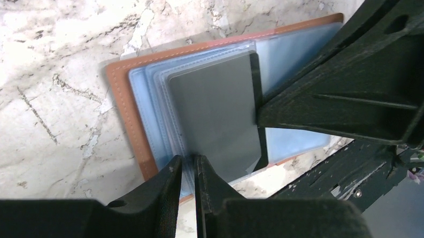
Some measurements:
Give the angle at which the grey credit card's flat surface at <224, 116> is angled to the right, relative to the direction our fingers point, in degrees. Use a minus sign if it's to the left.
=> 18
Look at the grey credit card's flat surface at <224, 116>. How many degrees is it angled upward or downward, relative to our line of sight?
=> 20° down
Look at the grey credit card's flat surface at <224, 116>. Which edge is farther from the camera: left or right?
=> Right
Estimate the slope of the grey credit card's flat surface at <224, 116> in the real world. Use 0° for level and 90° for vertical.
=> 13°
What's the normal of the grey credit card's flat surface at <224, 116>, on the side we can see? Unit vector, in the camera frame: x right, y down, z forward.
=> [0.34, 0.32, -0.89]
